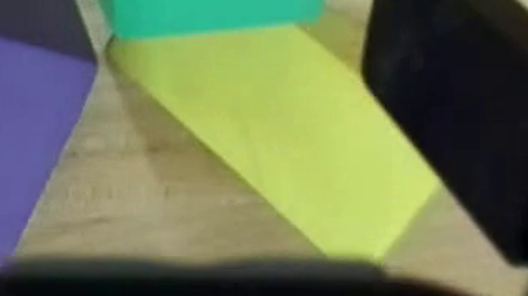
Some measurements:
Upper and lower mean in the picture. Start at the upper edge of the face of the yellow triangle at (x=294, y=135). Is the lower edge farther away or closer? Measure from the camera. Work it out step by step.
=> Normal (right, down, forward): [-0.35, 0.24, -0.91]
Result: farther away
